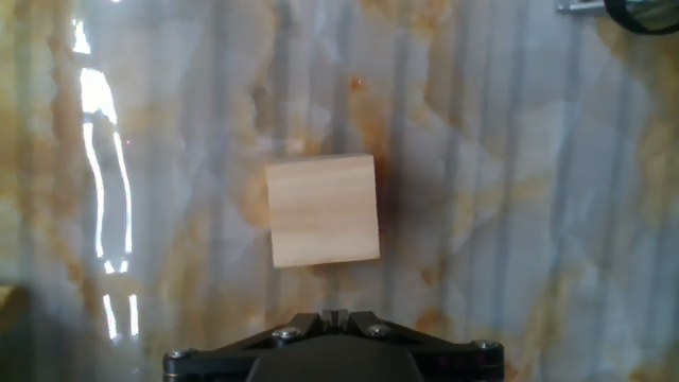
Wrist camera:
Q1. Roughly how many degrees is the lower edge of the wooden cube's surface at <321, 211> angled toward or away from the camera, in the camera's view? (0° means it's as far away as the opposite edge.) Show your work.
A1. Normal (right, down, forward): (0.07, 0.10, -0.99)
Result: 8 degrees away

